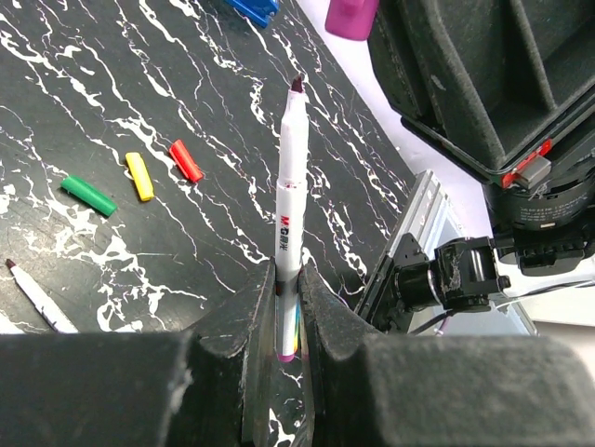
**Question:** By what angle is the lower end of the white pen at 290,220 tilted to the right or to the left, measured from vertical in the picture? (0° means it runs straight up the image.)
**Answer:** Left by 3 degrees.

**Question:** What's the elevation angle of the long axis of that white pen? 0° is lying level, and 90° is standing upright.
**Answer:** 38 degrees.

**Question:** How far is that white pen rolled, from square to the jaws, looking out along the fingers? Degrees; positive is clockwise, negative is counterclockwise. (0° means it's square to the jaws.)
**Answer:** 3

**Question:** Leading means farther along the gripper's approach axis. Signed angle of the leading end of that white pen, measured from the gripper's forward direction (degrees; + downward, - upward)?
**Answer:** -68

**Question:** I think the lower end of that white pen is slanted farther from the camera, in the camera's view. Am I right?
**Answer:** Yep.

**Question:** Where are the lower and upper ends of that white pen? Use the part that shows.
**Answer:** 283,361 and 297,76

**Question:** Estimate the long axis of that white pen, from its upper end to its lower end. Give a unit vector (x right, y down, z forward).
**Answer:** [-0.05, 0.88, 0.46]

